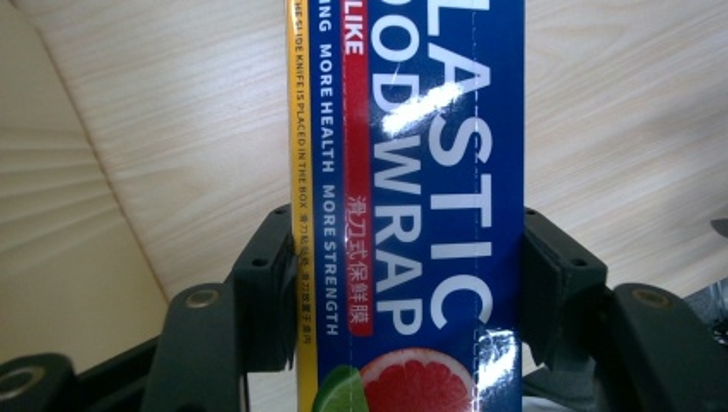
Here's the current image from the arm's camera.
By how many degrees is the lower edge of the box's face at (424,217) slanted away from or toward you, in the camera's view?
2 degrees away

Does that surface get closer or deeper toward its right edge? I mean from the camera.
deeper

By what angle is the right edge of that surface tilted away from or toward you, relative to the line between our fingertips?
4 degrees away

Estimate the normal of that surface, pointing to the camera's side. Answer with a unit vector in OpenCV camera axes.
[0.07, 0.00, -1.00]

